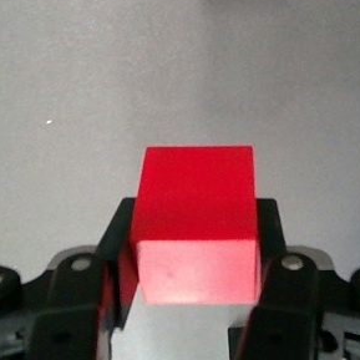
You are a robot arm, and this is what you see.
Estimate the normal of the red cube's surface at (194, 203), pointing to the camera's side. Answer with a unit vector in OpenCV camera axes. [-0.08, -0.66, -0.75]
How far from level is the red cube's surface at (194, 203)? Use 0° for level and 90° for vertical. 89°
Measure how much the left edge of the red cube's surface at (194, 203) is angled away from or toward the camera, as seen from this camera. away from the camera by 4°
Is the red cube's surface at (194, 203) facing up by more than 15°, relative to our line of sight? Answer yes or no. yes
